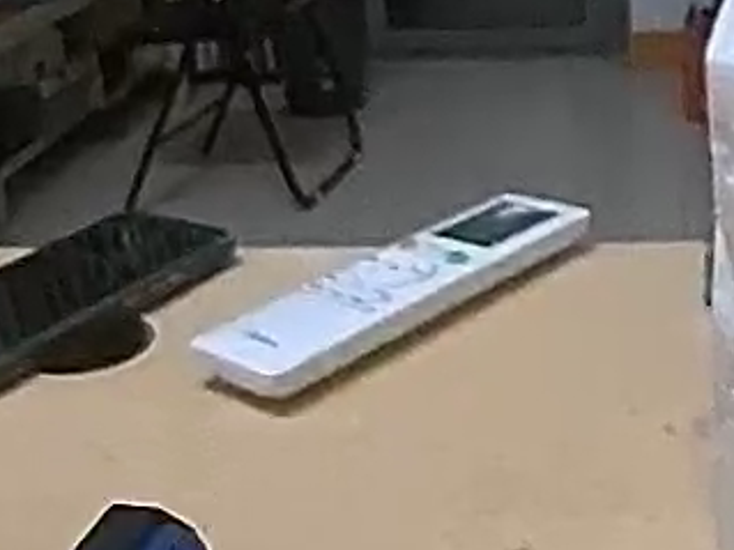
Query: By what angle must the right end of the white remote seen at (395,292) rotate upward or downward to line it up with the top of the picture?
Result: Turn it 26 deg down
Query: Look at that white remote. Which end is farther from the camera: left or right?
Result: Right
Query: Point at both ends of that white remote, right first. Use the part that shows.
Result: (582,199) and (208,385)
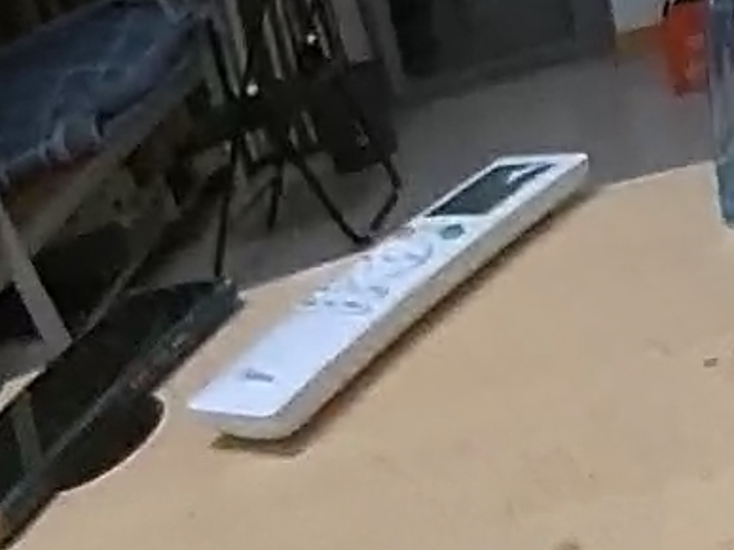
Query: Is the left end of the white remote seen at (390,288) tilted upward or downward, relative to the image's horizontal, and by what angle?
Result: 39 deg down
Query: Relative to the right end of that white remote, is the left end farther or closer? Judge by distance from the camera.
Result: Closer
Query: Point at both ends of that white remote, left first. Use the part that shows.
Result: (213,444) and (578,144)
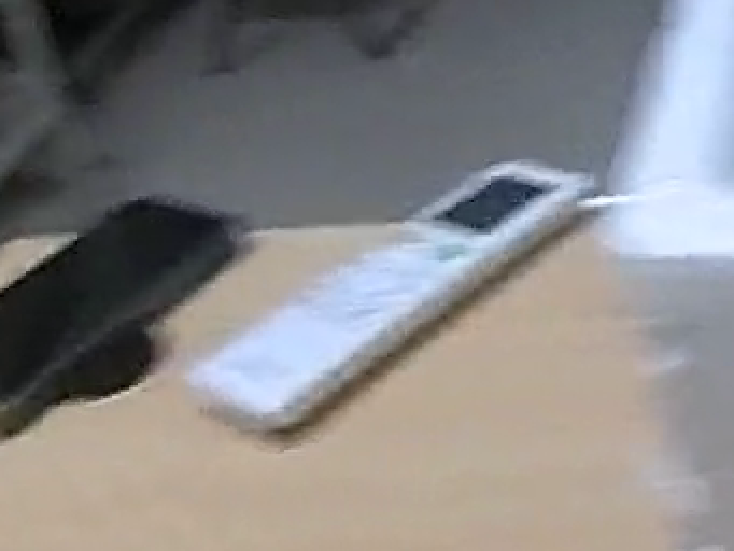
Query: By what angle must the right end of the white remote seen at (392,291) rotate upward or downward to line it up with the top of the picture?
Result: Turn it 35 deg down
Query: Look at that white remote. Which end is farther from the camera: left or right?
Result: Right
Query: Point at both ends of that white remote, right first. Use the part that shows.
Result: (577,162) and (211,420)
